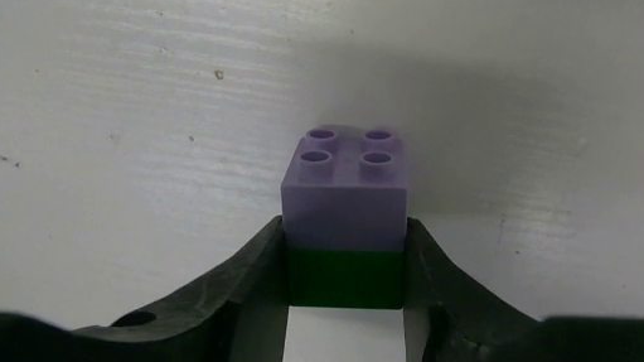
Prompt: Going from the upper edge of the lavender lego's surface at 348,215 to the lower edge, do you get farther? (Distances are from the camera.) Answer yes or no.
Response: yes

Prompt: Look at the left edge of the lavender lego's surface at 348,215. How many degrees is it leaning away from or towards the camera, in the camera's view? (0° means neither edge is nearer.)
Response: away by 4 deg

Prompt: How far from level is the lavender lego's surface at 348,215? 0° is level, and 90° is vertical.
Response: 0 deg

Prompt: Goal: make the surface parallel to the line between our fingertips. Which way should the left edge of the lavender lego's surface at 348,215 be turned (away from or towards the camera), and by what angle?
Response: turn it towards the camera by 1 deg

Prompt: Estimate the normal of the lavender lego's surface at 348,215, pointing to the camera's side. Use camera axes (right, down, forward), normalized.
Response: x=-0.11, y=0.44, z=-0.89

